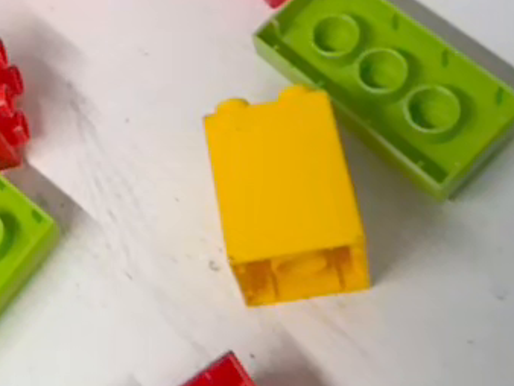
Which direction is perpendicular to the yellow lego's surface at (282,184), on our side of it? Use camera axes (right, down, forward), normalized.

x=-0.12, y=-0.38, z=-0.92

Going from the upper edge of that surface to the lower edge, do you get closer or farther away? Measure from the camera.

closer

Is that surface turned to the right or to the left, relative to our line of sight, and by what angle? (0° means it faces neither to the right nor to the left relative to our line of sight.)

6° to the left

